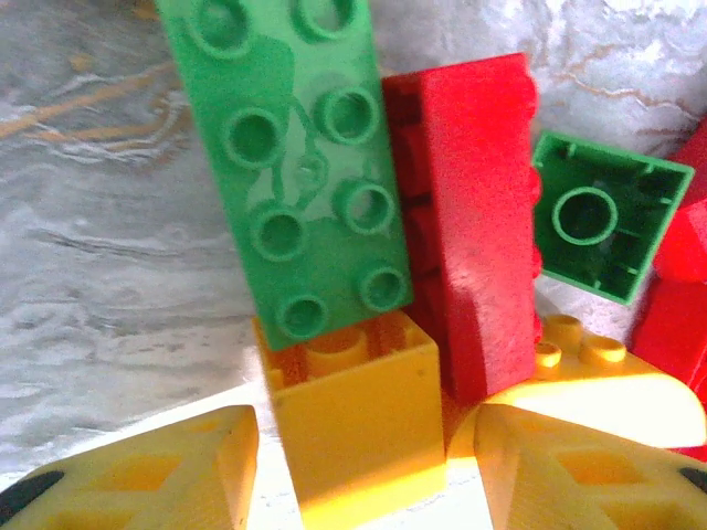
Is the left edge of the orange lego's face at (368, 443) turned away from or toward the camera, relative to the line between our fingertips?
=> Toward
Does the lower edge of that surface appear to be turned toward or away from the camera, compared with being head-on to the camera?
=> Away
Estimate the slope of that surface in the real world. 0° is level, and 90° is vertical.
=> 3°
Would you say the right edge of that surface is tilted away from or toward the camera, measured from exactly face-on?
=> Away
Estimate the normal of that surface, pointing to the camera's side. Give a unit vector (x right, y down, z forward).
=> [0.27, 0.31, -0.91]
